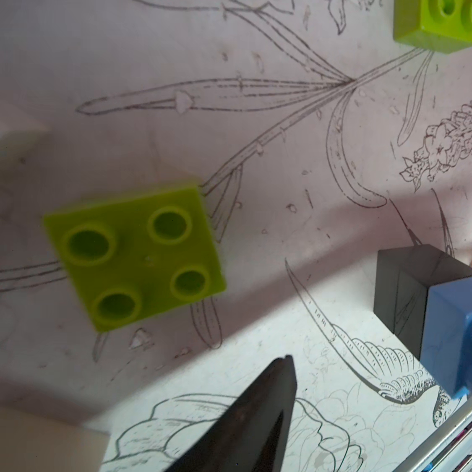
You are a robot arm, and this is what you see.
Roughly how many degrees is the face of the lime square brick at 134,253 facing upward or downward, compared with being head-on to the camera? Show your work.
Normal (right, down, forward): (0.08, 0.31, -0.95)
Result: down by 21°
